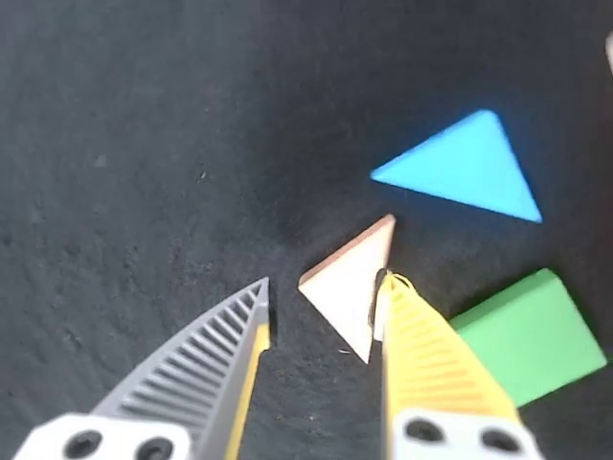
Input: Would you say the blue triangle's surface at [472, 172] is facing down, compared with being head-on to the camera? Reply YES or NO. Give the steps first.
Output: Normal (right, down, forward): x=-0.07, y=0.39, z=-0.92
Result: YES
